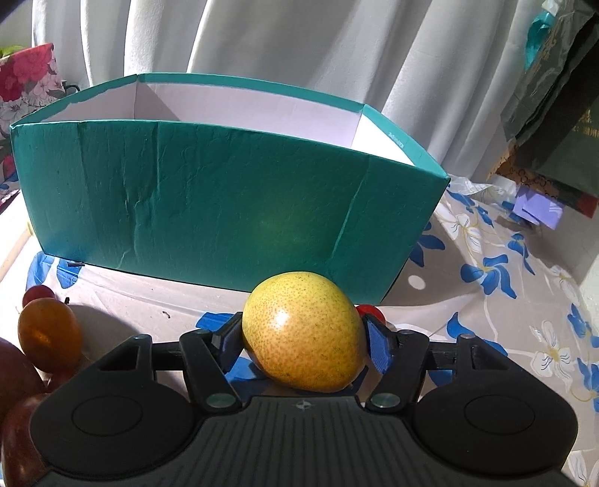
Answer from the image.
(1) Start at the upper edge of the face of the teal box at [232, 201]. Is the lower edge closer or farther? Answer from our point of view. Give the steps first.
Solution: Normal (right, down, forward): (0.04, 0.64, -0.77)
Result: farther
